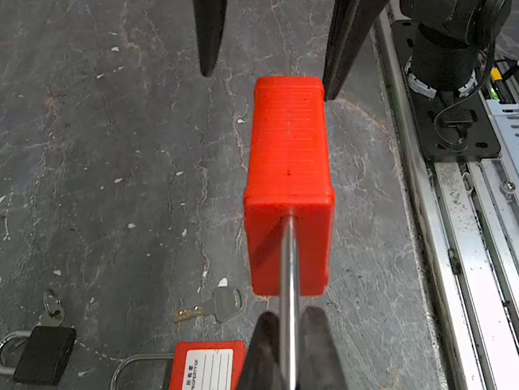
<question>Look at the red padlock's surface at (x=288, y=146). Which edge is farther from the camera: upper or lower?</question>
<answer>The upper edge</answer>
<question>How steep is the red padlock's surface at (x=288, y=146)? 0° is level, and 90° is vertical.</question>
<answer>8 degrees</answer>
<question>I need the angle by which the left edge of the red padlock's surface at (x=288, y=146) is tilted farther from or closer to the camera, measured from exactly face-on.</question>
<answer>1 degree farther from the camera</answer>
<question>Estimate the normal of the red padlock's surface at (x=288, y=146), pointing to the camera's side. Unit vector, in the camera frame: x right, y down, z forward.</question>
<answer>x=-0.06, y=-0.66, z=-0.75</answer>
